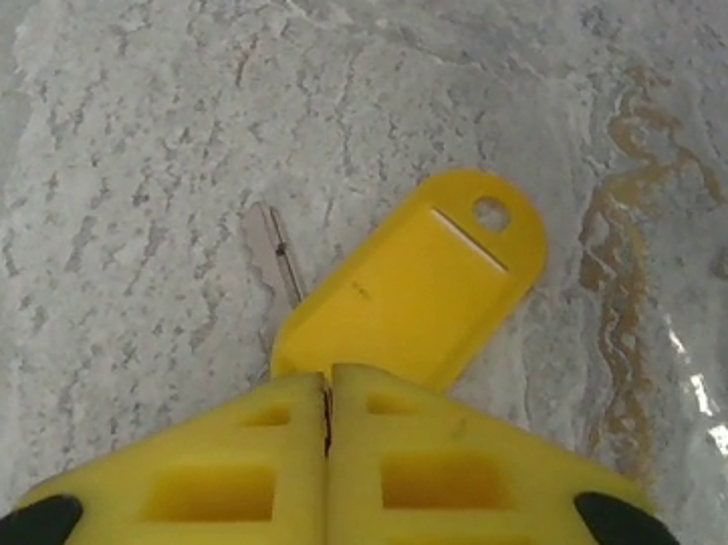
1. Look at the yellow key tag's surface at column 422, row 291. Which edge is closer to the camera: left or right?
the left edge
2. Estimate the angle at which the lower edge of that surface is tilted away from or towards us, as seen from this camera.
towards us by 22°
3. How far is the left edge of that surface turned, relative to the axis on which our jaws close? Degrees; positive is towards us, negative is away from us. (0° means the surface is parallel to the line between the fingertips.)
7
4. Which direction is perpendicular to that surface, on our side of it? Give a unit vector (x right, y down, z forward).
x=0.15, y=-0.39, z=-0.91
